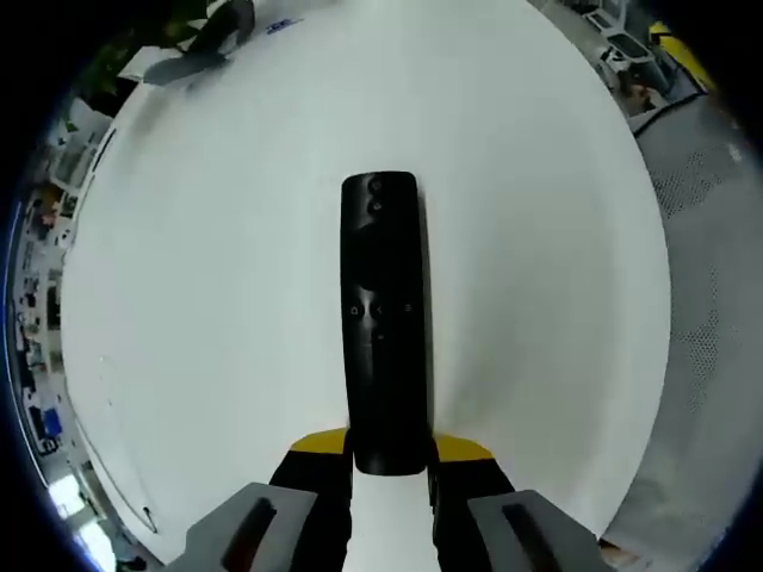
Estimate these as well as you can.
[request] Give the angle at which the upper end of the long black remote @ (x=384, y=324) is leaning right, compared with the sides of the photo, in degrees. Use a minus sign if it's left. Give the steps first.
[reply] Ends: upper (x=381, y=172); lower (x=390, y=475)
Result: -2
